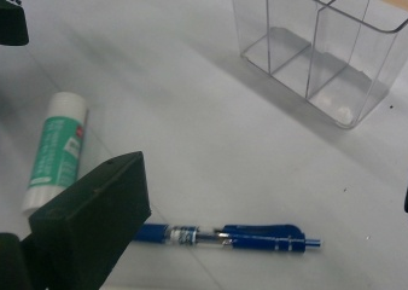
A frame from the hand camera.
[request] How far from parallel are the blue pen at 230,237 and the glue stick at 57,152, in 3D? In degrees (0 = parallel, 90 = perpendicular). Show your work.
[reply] Ends: right 321,240; left 135,233
Axis, left to right (right, down, forward): (0.96, 0.00, -0.27)
Other ends: upper 75,94; lower 37,215
Other axis, lower to upper: (-0.04, -0.83, 0.56)
Result: 79°.
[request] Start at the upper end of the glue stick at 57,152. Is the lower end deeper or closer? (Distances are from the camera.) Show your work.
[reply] Ends: lower 37,215; upper 75,94
Axis, upper to lower (right, down, forward): (0.04, 0.83, -0.56)
Result: Closer.
